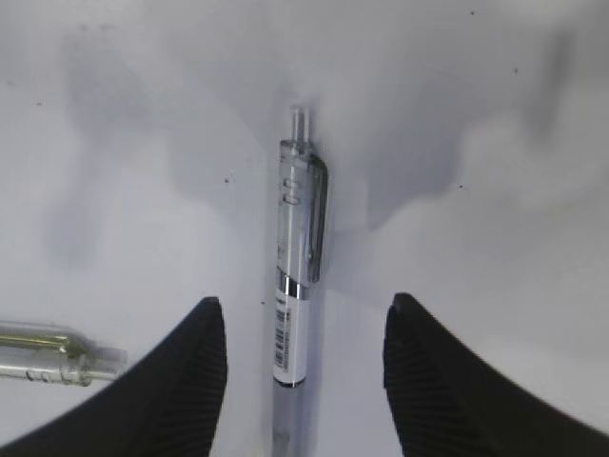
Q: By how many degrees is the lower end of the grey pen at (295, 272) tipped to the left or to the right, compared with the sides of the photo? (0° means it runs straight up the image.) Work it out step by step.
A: Ends: lower (284, 456); upper (305, 107)
Result: 3° to the left.
